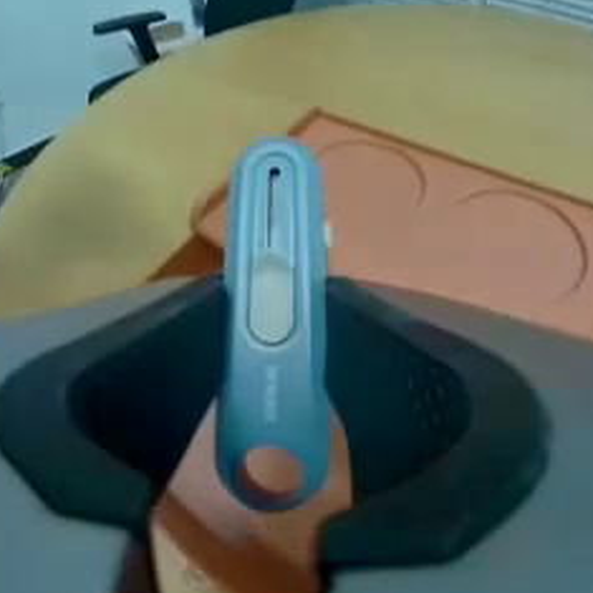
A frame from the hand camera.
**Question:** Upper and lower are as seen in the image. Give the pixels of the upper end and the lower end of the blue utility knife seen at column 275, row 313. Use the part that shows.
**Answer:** column 282, row 139 and column 267, row 509

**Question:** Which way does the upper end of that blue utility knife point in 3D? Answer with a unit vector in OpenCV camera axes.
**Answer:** [0.03, -1.00, -0.02]

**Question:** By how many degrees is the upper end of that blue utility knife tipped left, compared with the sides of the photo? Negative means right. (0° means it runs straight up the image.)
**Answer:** -2

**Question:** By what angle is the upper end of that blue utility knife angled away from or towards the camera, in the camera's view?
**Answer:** 5 degrees towards

